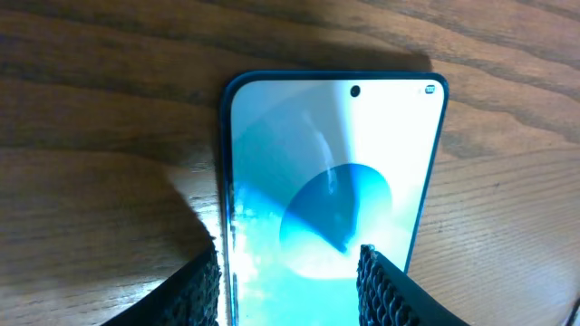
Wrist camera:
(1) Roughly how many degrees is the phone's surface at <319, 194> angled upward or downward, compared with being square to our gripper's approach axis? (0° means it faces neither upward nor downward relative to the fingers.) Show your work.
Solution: Normal (right, down, forward): x=0.34, y=0.36, z=-0.87
Fingers: x=0.01, y=-0.44, z=0.90
Result: 4° up.
